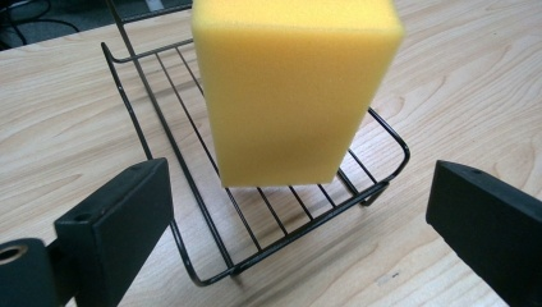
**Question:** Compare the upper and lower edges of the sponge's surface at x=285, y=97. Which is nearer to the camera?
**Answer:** The upper edge.

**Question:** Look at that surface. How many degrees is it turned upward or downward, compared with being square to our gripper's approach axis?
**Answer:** Downward by 38 deg.

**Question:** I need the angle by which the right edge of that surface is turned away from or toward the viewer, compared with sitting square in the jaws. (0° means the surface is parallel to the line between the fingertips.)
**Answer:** Away from the viewer by 4 deg.

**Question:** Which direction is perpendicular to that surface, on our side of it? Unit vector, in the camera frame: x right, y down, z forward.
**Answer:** x=0.06, y=0.82, z=-0.56

